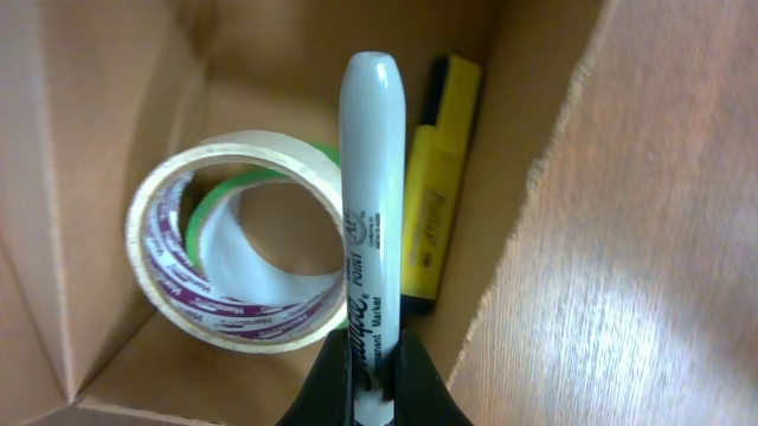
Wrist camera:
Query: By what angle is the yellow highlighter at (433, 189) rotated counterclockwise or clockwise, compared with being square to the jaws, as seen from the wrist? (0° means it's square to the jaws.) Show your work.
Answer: Ends: upper (457, 56); lower (410, 315)
Axis, lower to upper (right, down, forward): [0.18, -0.98, -0.02]
Fingers: [0.01, -0.44, 0.90]
Result: 10° clockwise
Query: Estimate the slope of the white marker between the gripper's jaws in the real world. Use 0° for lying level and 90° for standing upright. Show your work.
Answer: Ends: upper (374, 52); lower (372, 425)
Axis, lower to upper (right, down, forward): [0.01, -0.95, -0.31]
Up: [-0.01, 0.39, -0.92]
Result: 5°
